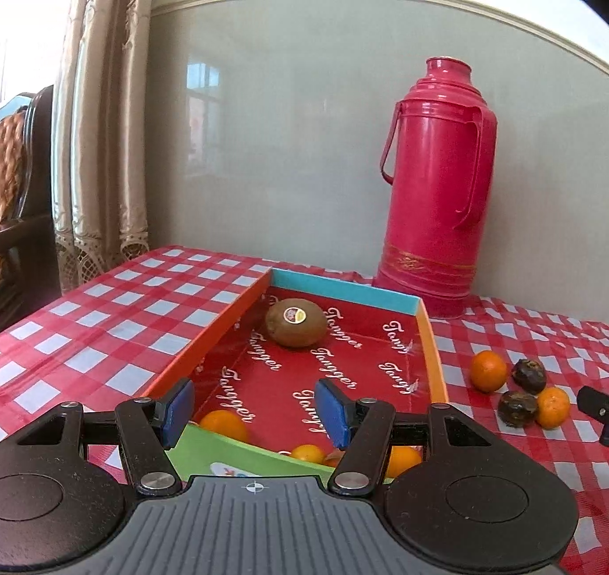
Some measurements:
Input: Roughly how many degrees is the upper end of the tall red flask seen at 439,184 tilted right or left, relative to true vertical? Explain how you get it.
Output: Ends: upper 447,57; lower 413,310
Axis, lower to upper (right, down, forward): x=0.11, y=-0.92, z=-0.38
Up: x=0.11, y=-0.92, z=-0.37
Result: 0 degrees
